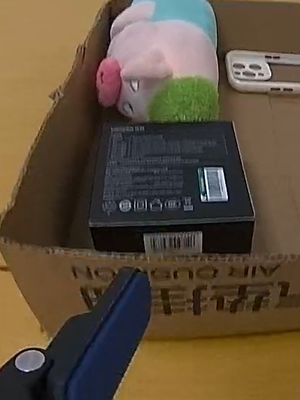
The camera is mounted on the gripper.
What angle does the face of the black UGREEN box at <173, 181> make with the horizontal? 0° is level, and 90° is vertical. 1 deg
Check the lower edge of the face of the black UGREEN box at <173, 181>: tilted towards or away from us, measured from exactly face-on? Towards
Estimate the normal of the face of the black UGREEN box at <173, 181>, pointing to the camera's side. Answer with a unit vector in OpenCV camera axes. (-0.05, -0.68, -0.73)
